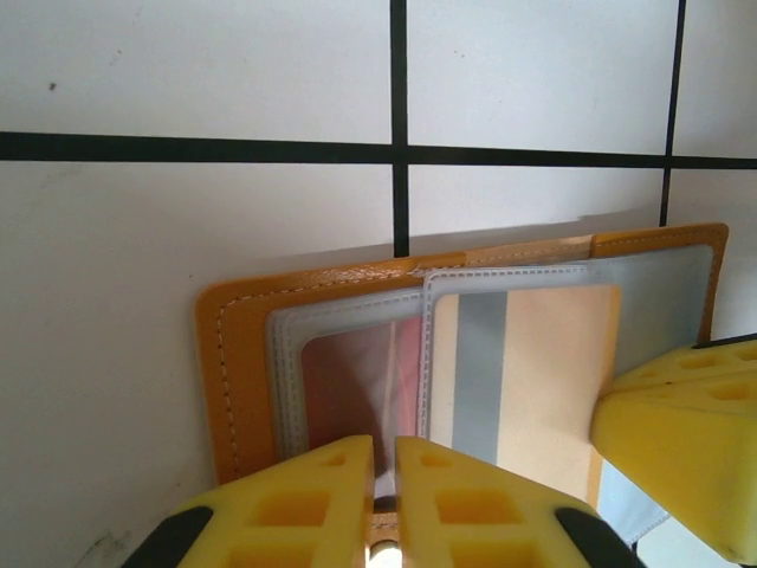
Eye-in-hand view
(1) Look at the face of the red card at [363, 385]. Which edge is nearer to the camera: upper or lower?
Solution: upper
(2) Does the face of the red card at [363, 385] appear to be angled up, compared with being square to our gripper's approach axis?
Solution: yes
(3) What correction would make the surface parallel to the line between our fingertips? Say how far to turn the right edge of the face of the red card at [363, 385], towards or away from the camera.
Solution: turn it towards the camera by 23 degrees
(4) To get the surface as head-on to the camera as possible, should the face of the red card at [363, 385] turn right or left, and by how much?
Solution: turn it left by 22 degrees
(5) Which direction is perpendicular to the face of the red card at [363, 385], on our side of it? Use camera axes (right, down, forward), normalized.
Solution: (0.39, 0.16, -0.91)
